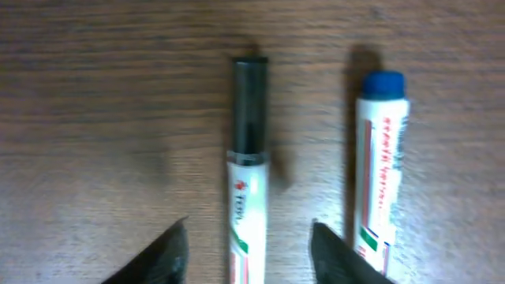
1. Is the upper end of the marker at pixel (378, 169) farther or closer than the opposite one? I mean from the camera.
closer
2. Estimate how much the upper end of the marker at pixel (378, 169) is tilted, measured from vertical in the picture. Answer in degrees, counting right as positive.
4
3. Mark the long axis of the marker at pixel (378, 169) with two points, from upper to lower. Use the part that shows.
(384, 71) and (371, 271)
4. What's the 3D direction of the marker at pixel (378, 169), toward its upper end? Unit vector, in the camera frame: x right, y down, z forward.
x=-0.09, y=-0.95, z=-0.29
